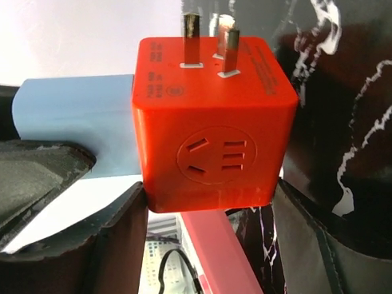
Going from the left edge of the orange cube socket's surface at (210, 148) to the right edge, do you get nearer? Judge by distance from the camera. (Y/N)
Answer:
N
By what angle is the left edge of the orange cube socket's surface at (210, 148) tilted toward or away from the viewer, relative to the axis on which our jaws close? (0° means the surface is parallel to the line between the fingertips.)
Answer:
7° toward the viewer
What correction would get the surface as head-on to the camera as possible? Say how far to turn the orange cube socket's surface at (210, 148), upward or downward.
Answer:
Turn it 40° upward
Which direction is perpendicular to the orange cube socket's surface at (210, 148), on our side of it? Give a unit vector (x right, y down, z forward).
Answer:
x=0.08, y=0.64, z=-0.77
